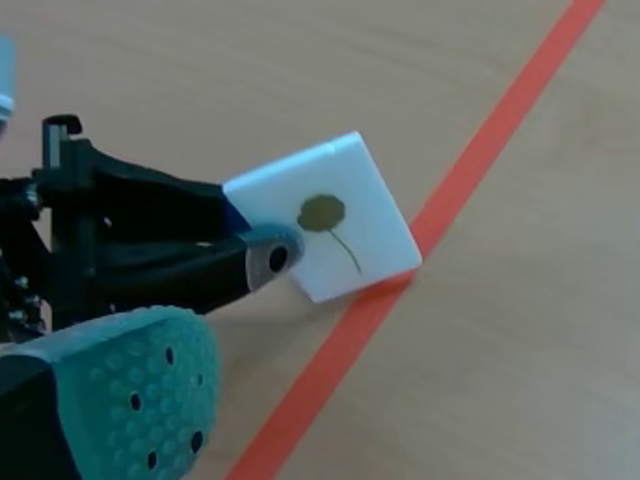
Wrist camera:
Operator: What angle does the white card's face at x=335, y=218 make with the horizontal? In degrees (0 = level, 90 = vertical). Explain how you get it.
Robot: Normal (right, down, forward): [0.12, 0.70, -0.70]
Up: [-0.32, -0.59, -0.74]
Result: 86 degrees
